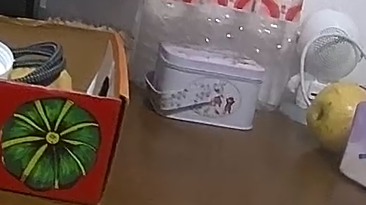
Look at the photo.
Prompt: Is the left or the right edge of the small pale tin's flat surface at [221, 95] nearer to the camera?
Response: left

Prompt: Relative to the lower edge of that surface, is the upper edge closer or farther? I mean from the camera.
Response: closer

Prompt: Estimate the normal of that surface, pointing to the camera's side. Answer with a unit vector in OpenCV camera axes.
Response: (0.23, 0.24, -0.94)

